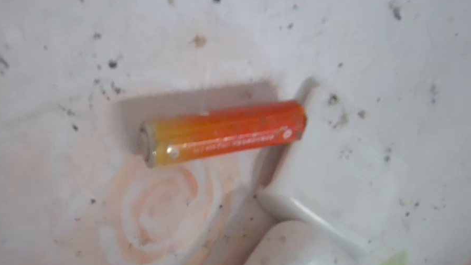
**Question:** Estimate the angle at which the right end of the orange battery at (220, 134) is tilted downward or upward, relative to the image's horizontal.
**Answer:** Upward by 11°

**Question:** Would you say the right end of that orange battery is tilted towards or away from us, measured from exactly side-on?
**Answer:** Away from us

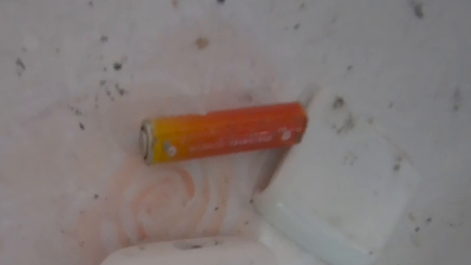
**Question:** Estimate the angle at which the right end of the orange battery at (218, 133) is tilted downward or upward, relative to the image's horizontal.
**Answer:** Upward by 8°

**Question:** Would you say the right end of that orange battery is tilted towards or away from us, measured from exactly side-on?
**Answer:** Away from us

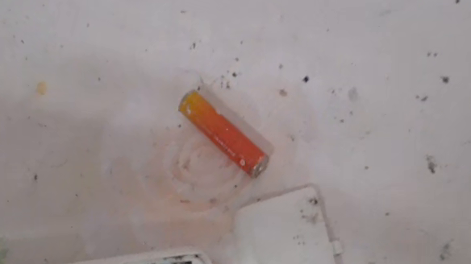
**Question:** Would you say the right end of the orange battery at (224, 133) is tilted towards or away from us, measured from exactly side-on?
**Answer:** Towards us

